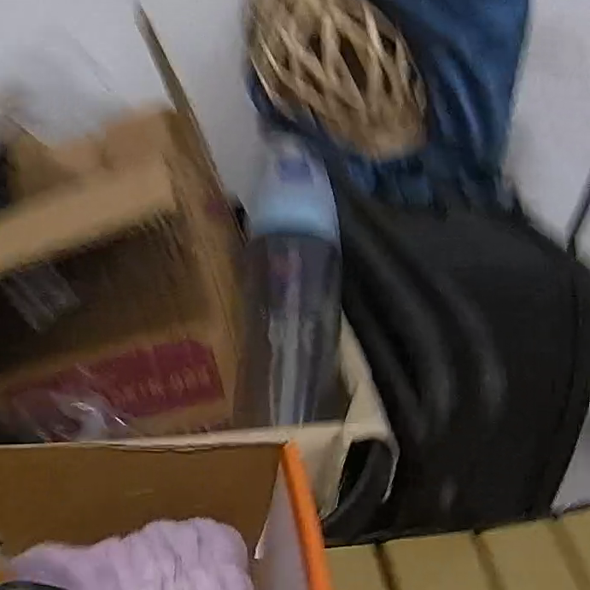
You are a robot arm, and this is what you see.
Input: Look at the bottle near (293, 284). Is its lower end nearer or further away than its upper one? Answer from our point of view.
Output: nearer
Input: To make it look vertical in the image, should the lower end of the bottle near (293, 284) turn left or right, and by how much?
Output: turn it 3° right
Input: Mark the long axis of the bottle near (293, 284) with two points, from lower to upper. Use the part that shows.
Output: (279, 433) and (294, 136)
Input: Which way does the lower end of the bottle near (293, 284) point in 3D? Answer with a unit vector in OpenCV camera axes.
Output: x=-0.08, y=0.92, z=-0.39
